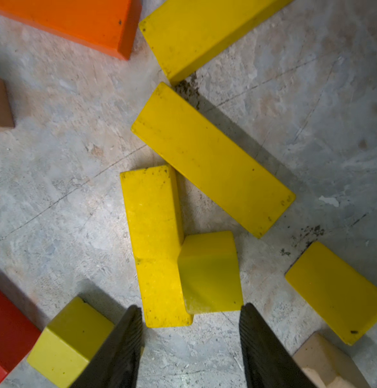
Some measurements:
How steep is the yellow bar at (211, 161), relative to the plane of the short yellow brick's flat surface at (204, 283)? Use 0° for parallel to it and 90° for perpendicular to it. 5 deg.
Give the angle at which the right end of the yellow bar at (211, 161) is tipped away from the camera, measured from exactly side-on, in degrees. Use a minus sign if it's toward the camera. 4
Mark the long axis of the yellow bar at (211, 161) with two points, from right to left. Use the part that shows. (276, 220) and (146, 103)
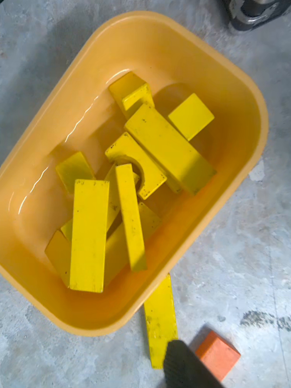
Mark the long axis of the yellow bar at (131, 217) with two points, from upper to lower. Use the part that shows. (123, 164) and (139, 271)
